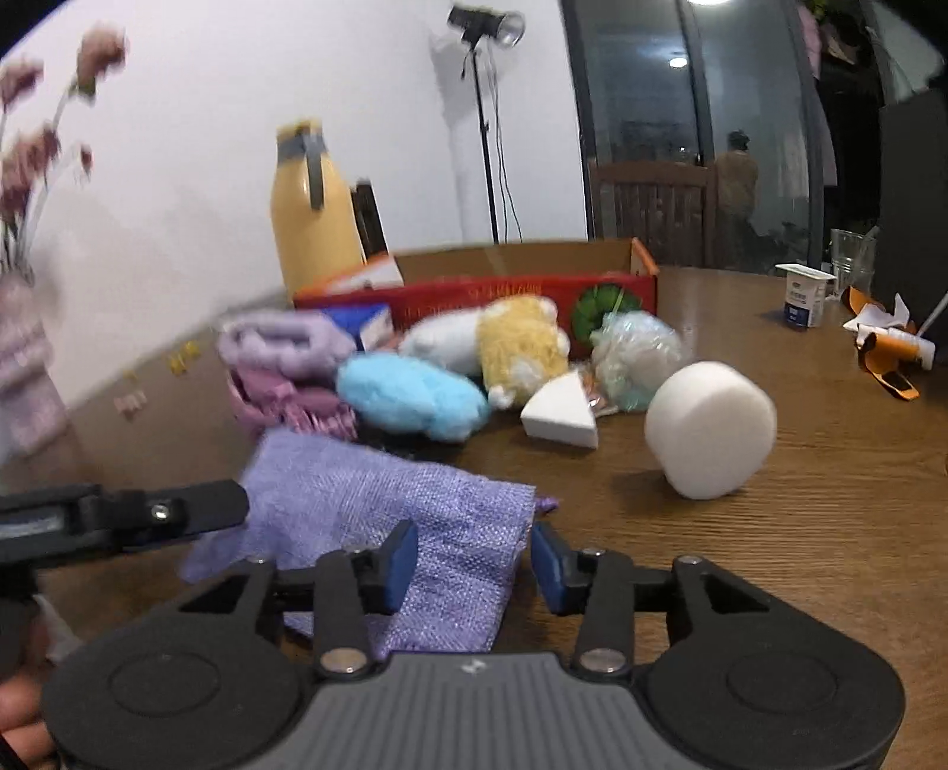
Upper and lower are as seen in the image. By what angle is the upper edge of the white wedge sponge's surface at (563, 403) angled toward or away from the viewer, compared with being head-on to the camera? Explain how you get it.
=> Normal (right, down, forward): x=-0.29, y=-0.66, z=-0.70
Result: 39 degrees away
